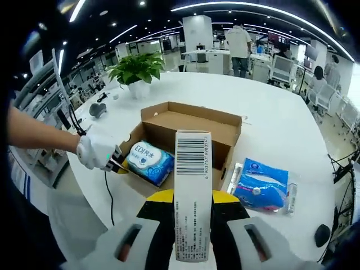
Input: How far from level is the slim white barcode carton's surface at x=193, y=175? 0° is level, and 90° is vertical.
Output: 29°
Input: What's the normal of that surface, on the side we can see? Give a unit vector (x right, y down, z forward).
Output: [-0.06, -0.30, -0.95]
